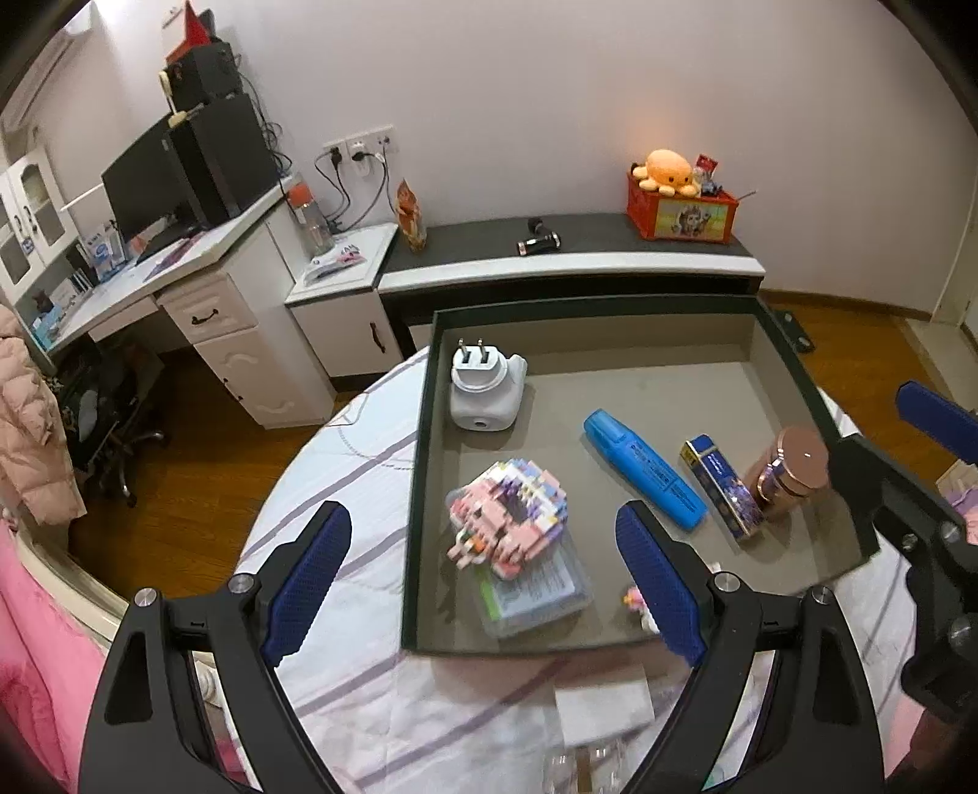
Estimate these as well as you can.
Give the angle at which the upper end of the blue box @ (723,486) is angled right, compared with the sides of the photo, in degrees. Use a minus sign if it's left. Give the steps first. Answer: Ends: upper (690,437); lower (753,535)
Result: -33
